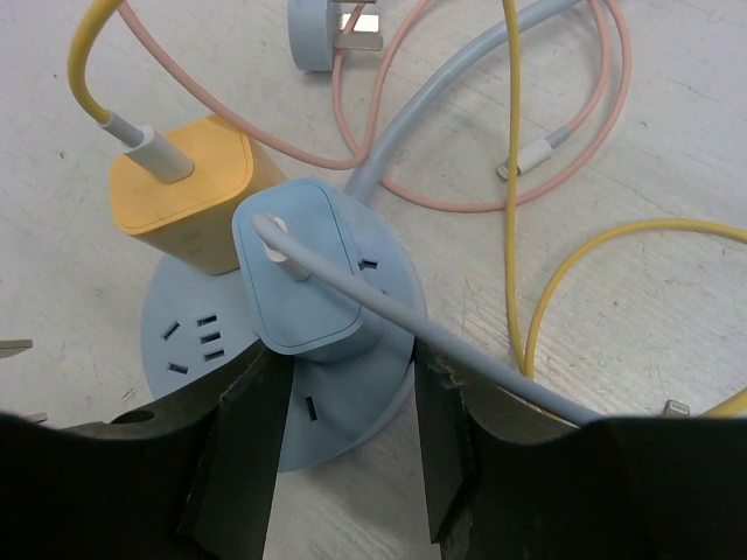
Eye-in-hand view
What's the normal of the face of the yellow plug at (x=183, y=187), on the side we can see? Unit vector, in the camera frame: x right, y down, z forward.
x=-0.18, y=-0.21, z=-0.96

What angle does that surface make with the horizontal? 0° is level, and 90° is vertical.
2 deg

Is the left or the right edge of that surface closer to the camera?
Right

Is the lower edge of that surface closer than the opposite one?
Yes

